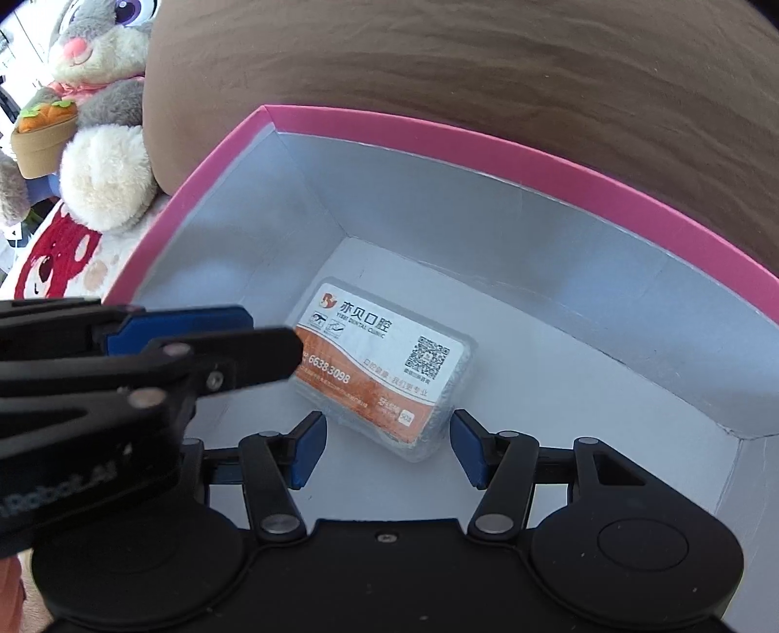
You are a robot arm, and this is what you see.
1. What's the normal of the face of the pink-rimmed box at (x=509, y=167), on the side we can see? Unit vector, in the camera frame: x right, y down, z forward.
[-0.57, 0.75, -0.33]
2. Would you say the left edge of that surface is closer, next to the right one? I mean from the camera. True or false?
false
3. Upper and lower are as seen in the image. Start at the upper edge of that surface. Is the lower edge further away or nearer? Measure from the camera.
further away
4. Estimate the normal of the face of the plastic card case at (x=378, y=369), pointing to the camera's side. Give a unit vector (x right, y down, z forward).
[-0.25, -0.36, -0.90]
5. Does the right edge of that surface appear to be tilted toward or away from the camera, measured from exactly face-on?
toward the camera
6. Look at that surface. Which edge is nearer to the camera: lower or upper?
the lower edge
